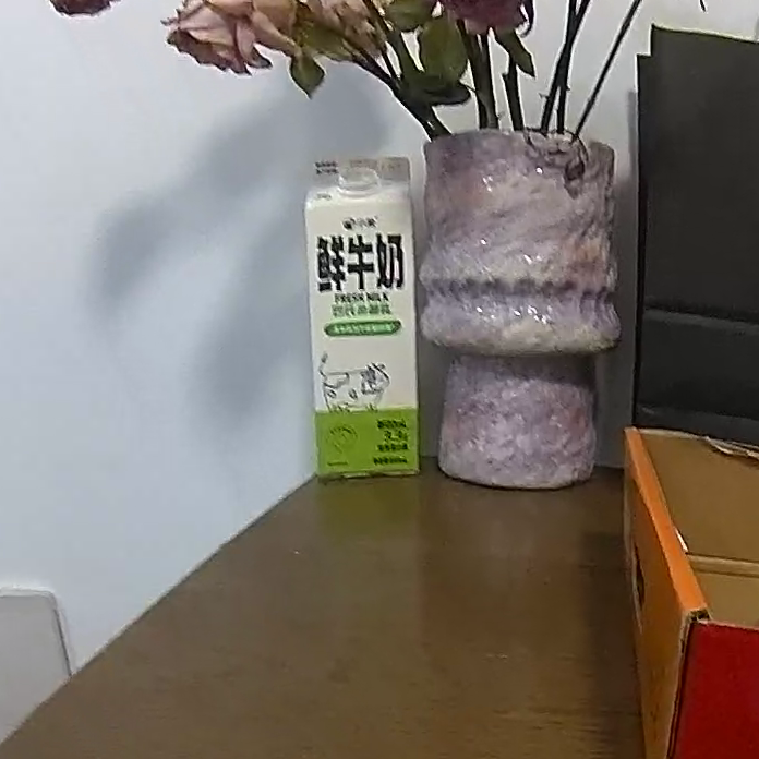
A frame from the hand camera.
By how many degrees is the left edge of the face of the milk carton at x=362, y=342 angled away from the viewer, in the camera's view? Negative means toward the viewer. 3
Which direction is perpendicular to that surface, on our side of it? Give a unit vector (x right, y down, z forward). x=-0.04, y=0.12, z=-0.99
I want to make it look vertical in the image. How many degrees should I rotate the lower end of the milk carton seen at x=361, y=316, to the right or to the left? turn it 3 degrees left
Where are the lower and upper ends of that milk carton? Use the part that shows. x=369, y=474 and x=354, y=159
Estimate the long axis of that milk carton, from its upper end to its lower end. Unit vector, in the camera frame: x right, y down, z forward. x=0.05, y=0.99, z=0.11
